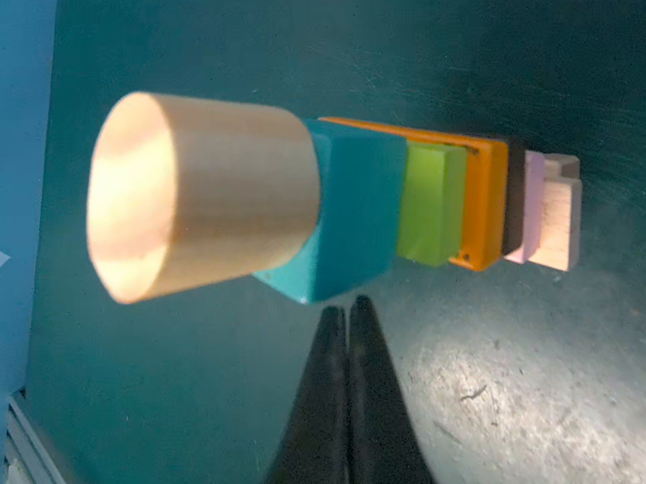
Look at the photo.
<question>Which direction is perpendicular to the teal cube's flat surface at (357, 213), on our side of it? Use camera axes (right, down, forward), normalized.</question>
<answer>[0.72, 0.29, -0.64]</answer>
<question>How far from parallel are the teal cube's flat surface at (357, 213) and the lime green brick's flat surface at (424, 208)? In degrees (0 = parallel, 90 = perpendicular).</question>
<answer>81 degrees</answer>
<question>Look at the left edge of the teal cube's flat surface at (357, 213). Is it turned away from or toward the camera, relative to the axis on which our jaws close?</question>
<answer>toward the camera</answer>
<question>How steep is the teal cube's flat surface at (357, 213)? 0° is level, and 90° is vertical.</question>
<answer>88 degrees</answer>
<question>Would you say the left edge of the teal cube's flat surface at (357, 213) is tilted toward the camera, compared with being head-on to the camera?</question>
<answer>yes</answer>
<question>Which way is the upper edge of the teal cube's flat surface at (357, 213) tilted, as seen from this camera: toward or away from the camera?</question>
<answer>toward the camera</answer>
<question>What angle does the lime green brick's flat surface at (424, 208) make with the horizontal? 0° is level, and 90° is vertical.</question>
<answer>7 degrees</answer>
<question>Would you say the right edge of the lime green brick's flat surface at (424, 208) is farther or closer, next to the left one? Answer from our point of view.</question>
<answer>closer</answer>
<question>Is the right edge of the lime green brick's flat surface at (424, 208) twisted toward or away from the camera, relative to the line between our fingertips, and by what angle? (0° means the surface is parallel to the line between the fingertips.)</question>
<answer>toward the camera by 34 degrees</answer>
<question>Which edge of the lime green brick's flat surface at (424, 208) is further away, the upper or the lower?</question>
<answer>the lower edge</answer>
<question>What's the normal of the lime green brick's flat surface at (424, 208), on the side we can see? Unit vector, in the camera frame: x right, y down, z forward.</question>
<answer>[-0.57, 0.20, -0.79]</answer>
